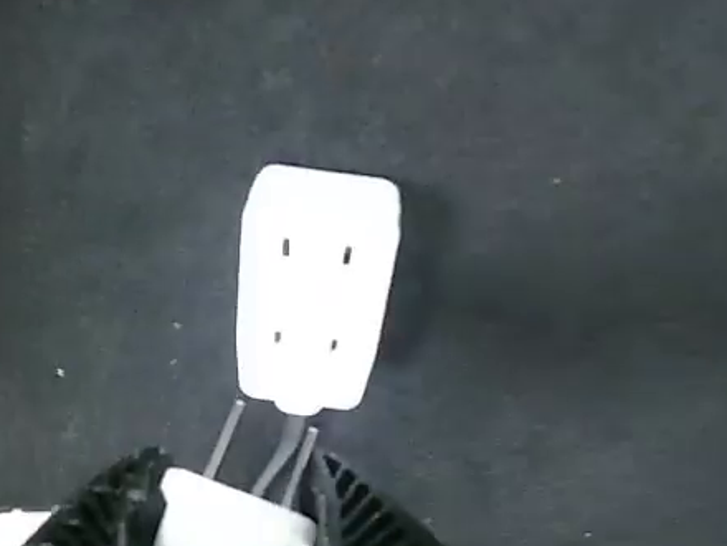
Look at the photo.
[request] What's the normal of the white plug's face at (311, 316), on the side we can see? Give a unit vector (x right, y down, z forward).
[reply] [-0.05, 0.48, -0.88]
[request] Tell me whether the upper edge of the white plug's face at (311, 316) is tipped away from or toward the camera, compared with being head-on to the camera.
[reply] Toward.
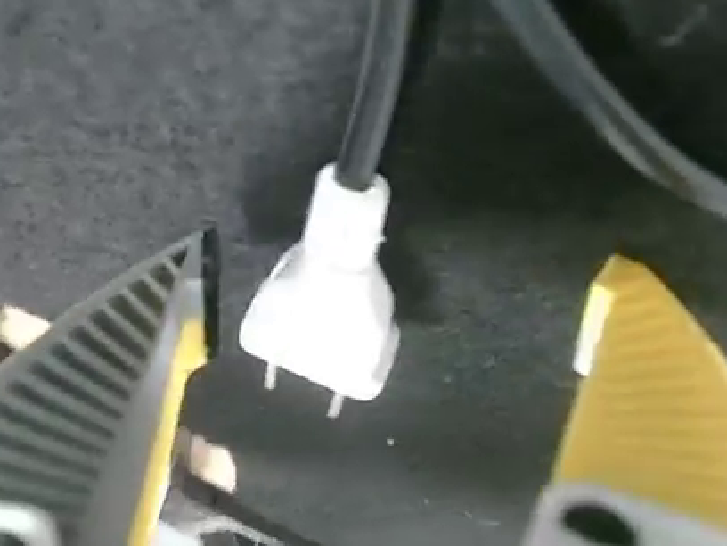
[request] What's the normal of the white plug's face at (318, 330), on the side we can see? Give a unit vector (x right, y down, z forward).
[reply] [-0.14, 0.29, -0.95]
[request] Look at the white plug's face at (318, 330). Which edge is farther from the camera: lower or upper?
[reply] Lower.
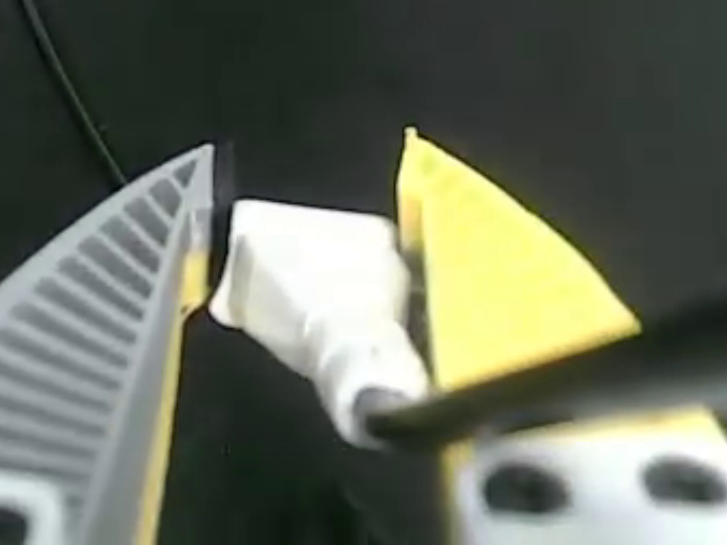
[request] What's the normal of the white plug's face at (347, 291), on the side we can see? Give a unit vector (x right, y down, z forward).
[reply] [0.15, -0.83, -0.54]
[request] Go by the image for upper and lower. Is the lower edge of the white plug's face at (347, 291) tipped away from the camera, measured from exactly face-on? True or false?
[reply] False.
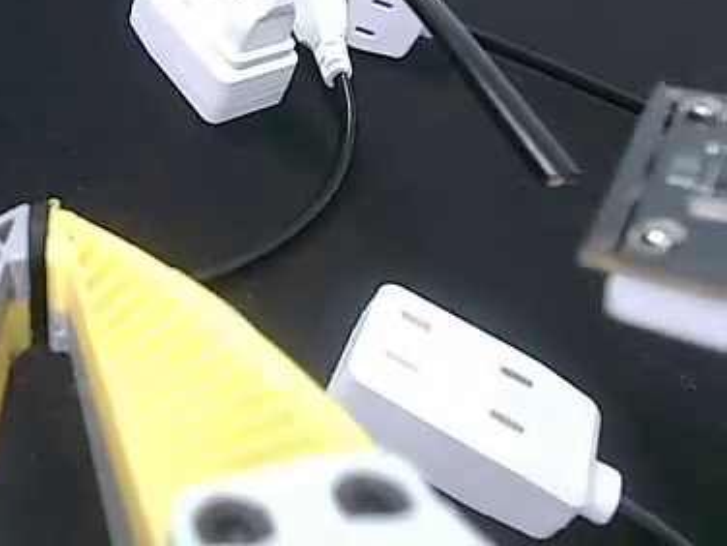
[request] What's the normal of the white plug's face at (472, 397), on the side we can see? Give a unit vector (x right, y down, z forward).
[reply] [0.32, -0.63, -0.71]
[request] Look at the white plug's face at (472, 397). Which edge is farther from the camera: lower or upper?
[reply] Upper.
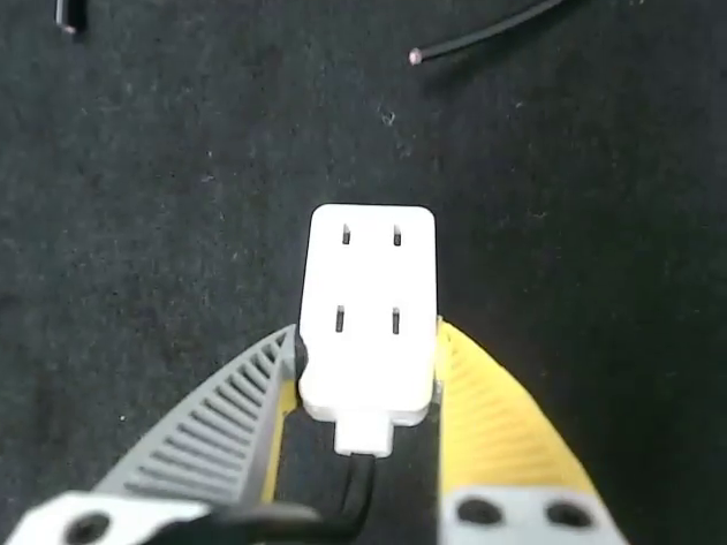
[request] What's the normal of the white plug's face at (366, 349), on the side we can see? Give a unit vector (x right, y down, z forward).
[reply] [-0.02, -0.60, -0.80]
